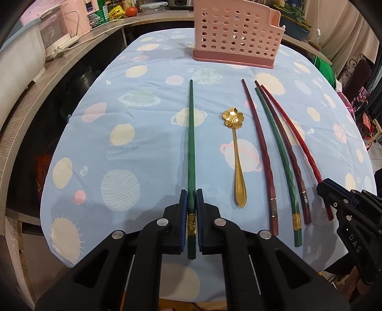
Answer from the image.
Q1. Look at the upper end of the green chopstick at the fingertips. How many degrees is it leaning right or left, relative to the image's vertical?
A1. 0°

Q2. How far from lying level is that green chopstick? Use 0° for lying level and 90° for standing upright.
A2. 6°

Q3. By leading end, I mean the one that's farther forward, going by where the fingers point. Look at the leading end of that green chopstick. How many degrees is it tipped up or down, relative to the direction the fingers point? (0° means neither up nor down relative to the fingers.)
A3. up by 42°

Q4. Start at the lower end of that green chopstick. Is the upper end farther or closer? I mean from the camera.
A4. farther

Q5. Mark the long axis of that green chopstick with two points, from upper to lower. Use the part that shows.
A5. (191, 79) and (192, 259)

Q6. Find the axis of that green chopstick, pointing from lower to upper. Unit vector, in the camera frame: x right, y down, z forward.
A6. x=0.00, y=-0.85, z=0.53

